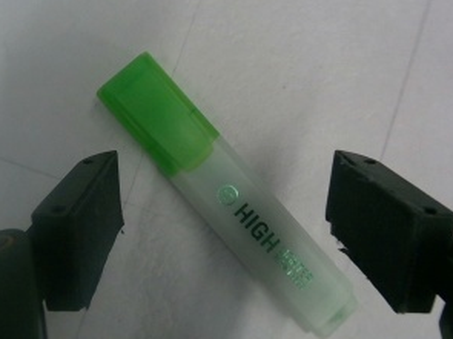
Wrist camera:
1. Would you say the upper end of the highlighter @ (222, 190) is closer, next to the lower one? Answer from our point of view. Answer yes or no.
Yes
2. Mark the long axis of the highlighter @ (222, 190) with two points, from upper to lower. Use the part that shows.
(117, 73) and (342, 323)
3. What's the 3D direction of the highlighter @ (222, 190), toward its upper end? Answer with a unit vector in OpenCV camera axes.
[-0.66, -0.74, -0.16]
